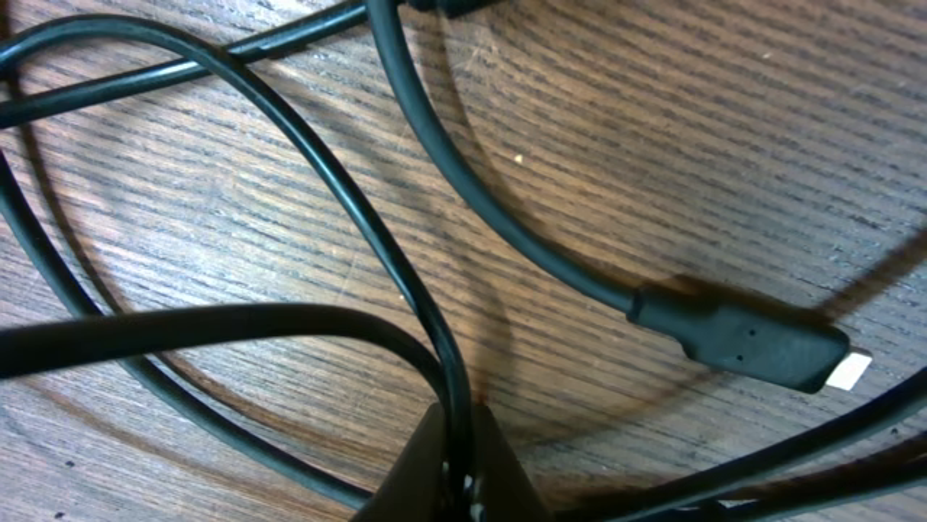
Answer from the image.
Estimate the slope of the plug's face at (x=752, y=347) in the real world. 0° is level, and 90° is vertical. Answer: 1 degree
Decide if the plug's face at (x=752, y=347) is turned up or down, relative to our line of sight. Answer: down
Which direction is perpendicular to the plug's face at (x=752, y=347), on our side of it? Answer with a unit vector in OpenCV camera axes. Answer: [-0.11, 0.38, -0.92]
